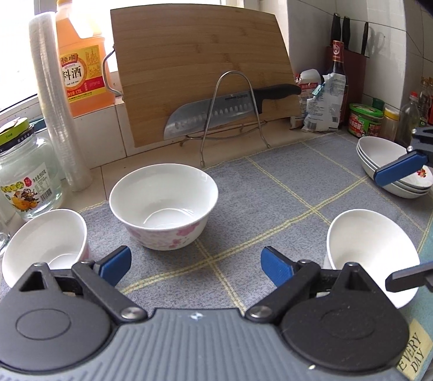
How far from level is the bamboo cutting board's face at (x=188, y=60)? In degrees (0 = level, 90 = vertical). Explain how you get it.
Normal (right, down, forward): [0.45, 0.17, -0.88]
Up: [-0.01, -0.80, -0.60]
Result: 67°

